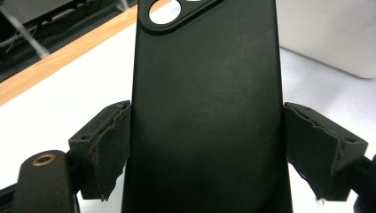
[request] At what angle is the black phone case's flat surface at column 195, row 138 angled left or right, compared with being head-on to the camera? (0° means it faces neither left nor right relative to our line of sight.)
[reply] 2° left.
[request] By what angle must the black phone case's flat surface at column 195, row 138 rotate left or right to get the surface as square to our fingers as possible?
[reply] Turn it 5° right.
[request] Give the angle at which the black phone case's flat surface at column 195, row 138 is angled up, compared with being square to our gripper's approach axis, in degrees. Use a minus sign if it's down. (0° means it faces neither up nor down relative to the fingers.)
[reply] 21
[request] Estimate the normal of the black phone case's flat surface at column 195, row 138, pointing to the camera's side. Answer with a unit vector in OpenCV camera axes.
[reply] x=-0.08, y=-0.05, z=-1.00
